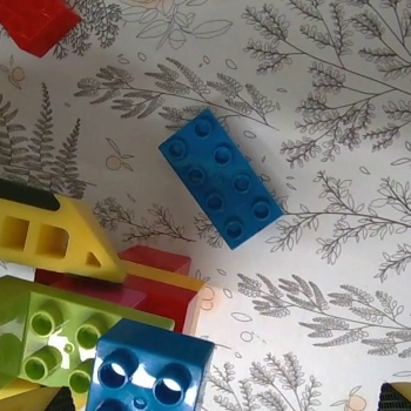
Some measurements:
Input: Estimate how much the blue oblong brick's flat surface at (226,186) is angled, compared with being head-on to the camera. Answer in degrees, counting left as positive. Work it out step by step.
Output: Normal (right, down, forward): (-0.15, 0.04, -0.99)
Result: 6
